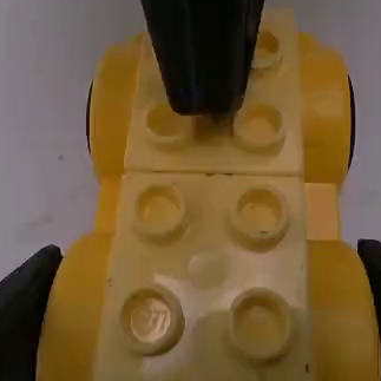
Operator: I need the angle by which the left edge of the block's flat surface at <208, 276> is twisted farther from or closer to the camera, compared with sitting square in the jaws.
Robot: farther by 2°
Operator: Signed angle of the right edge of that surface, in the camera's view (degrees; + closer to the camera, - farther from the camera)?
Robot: 2
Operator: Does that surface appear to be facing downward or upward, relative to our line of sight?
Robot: up
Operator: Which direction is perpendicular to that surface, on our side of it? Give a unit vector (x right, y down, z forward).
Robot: (-0.08, -0.32, -0.94)
